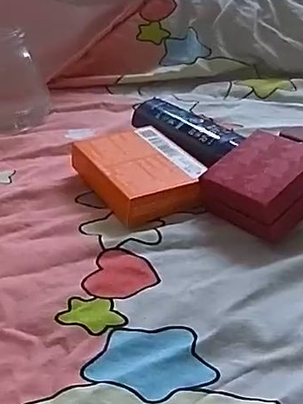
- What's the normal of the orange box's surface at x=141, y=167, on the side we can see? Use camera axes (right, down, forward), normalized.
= x=0.04, y=-0.83, z=-0.55
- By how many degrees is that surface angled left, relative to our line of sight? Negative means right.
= -3
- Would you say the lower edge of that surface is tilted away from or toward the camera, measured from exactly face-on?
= Toward.
